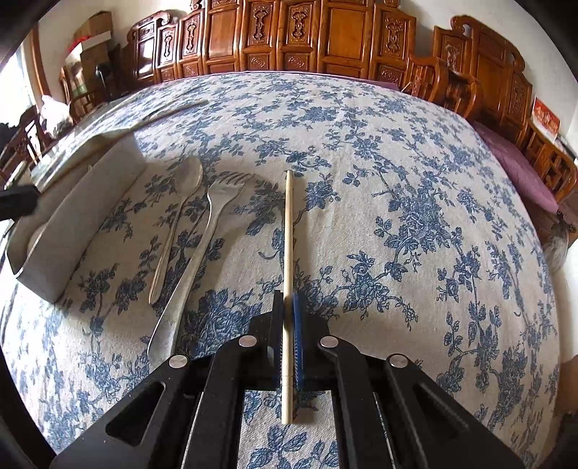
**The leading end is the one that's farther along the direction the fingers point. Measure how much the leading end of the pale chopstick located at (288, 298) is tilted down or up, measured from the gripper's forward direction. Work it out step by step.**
Ends: upper (288, 170); lower (287, 424)
Axis, lower to upper (right, down, forward): [0.00, -0.80, 0.59]
Fingers: [-0.01, -0.22, 0.98]
Result: Up by 41°

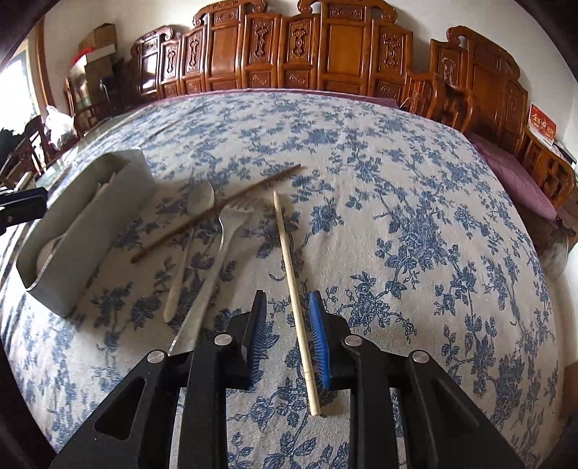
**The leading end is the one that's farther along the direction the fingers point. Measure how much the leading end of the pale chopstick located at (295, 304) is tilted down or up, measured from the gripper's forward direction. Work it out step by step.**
Ends: upper (274, 191); lower (317, 415)
Axis, lower to upper (right, down, forward): [-0.16, -0.75, 0.65]
Fingers: [-0.01, -0.22, 0.98]
Result: Up by 36°

